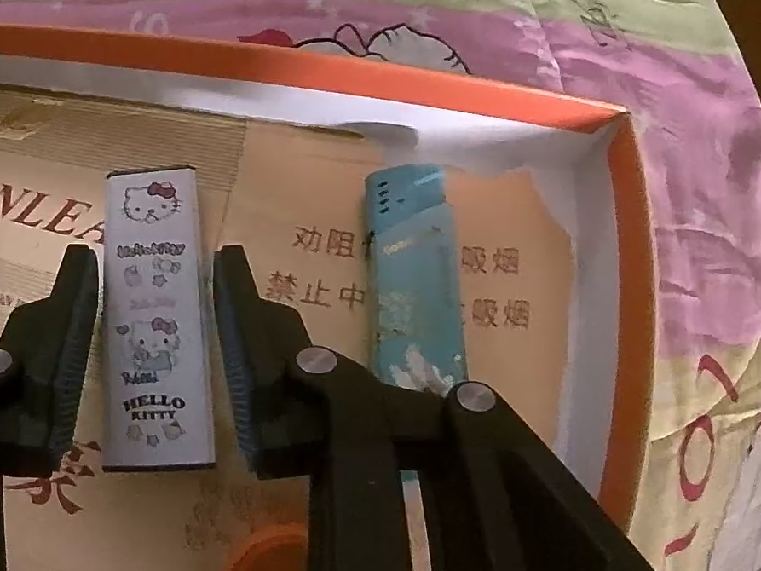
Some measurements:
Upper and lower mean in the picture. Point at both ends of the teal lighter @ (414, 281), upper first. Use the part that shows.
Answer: (401, 165) and (420, 397)
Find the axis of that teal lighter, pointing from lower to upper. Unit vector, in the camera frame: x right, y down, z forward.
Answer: (-0.08, -0.95, 0.29)
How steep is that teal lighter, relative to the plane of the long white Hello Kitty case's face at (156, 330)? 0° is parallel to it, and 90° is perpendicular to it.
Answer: 2 degrees
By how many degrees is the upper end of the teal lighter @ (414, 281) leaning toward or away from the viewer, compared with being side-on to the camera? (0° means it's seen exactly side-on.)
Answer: 18 degrees away
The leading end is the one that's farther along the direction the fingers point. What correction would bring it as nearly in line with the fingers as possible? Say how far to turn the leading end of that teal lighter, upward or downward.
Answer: Turn it 41 degrees down
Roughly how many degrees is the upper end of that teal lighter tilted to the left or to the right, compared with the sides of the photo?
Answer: 5 degrees left
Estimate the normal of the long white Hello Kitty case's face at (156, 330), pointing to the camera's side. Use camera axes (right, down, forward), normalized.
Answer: (0.19, -0.33, -0.92)
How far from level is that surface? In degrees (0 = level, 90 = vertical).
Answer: 3 degrees
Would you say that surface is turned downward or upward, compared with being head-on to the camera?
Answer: Up
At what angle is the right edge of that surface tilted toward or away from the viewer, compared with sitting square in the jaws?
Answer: 10 degrees toward
